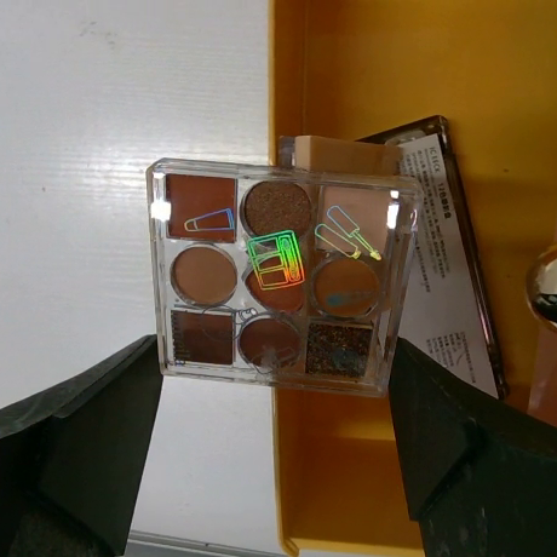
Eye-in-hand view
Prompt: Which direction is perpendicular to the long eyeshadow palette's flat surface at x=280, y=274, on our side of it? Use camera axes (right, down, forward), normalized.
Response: (-0.11, 0.26, -0.96)

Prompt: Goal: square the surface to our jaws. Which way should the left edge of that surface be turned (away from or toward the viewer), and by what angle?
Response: Turn it 4 degrees toward the viewer.

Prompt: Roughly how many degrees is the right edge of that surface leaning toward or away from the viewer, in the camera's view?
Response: 6 degrees toward the viewer.

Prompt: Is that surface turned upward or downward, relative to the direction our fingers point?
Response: Upward.

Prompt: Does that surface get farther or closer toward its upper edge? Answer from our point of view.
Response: Closer.

